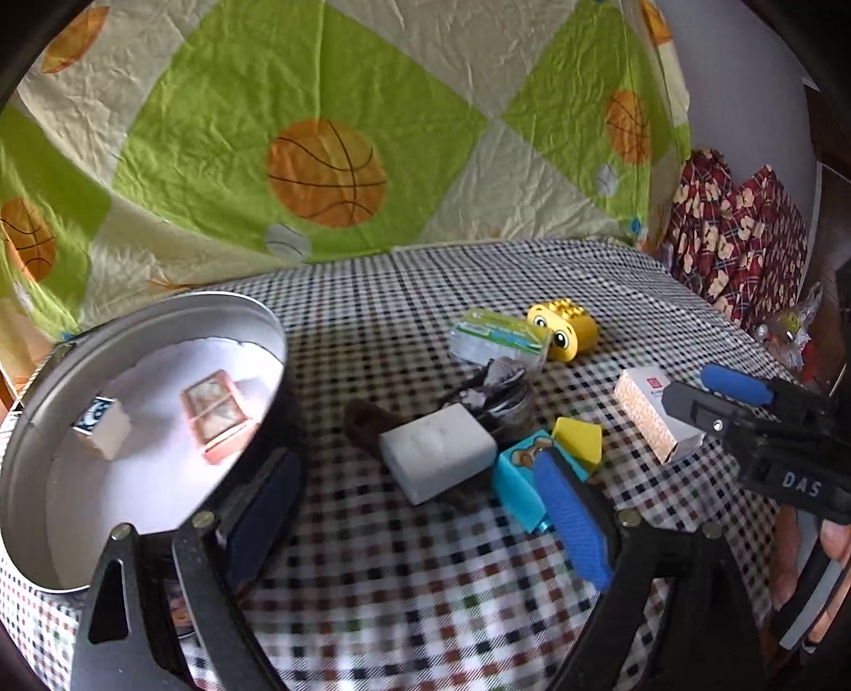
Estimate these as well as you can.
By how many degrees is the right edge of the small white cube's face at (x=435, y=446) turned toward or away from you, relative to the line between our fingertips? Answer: 0°
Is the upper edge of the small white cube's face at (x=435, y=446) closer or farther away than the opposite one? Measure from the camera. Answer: farther away
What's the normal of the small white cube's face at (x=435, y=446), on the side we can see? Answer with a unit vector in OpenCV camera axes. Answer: x=0.04, y=-0.80, z=-0.60
